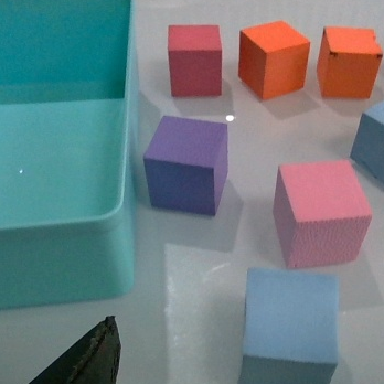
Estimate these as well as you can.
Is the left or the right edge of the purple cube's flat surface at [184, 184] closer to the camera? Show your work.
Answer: Normal (right, down, forward): [-0.22, 0.72, -0.66]
Result: right
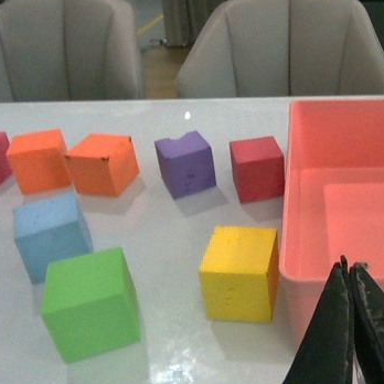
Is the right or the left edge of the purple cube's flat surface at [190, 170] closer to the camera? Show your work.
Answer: Normal (right, down, forward): [0.31, 0.51, -0.81]
Result: left
